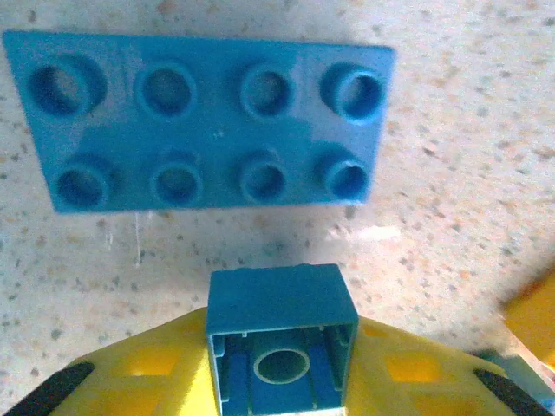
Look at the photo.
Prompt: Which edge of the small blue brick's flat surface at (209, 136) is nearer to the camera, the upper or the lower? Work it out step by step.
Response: Normal (right, down, forward): [0.18, 0.41, -0.90]
Result: upper

